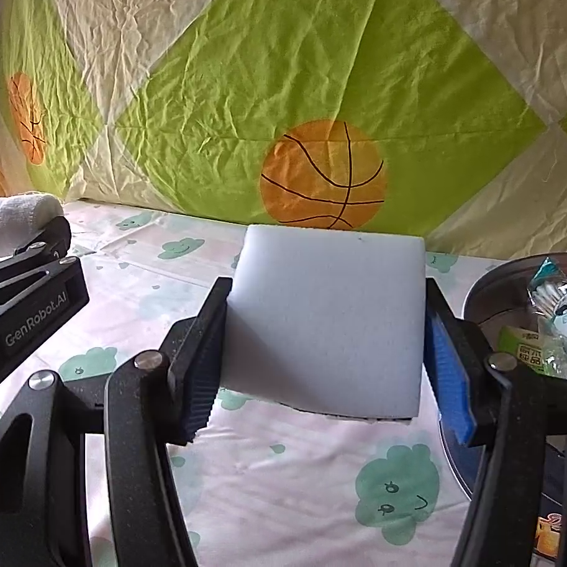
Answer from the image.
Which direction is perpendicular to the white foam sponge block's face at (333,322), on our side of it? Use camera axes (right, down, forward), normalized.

[-0.19, -0.35, -0.92]

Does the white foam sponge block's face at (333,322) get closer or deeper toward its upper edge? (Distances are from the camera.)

deeper

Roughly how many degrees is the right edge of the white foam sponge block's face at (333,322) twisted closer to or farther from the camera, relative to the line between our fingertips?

closer by 6°

